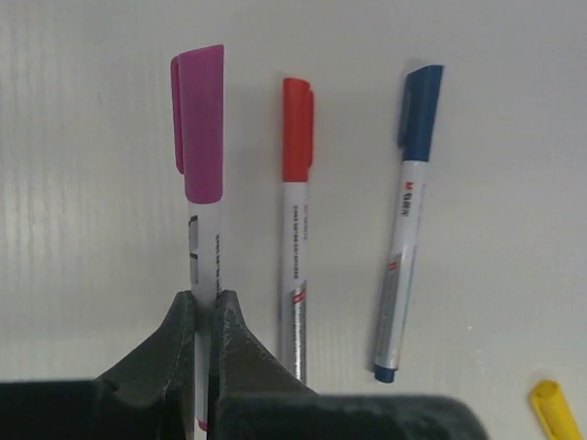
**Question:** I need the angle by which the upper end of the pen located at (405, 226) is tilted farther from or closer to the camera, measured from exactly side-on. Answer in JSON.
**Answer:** {"direction": "closer", "degrees": 2}

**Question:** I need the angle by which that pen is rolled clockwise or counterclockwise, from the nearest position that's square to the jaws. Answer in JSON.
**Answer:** {"direction": "CW", "degrees": 7}

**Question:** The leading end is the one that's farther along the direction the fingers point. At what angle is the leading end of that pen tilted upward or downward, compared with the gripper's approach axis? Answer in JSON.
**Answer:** {"direction": "up", "degrees": 47}

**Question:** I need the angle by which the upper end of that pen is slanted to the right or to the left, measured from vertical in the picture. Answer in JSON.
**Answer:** {"direction": "right", "degrees": 7}

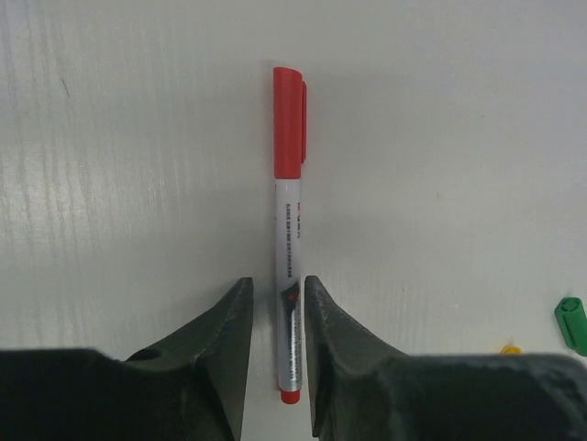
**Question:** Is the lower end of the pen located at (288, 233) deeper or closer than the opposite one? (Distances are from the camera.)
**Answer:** deeper

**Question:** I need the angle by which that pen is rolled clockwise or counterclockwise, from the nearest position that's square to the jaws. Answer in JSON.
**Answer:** {"direction": "none", "degrees": 0}

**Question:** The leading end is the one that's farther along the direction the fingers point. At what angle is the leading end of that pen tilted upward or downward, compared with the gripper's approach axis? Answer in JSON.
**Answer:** {"direction": "up", "degrees": 53}

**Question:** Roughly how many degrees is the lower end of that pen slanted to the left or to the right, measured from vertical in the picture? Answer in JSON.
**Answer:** {"direction": "none", "degrees": 0}

